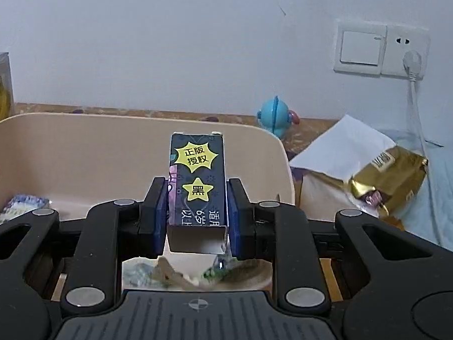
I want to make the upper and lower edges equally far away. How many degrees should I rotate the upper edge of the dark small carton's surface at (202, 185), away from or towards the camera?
turn it 39 degrees towards the camera
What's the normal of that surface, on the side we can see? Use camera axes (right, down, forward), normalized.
[0.02, -0.65, -0.76]
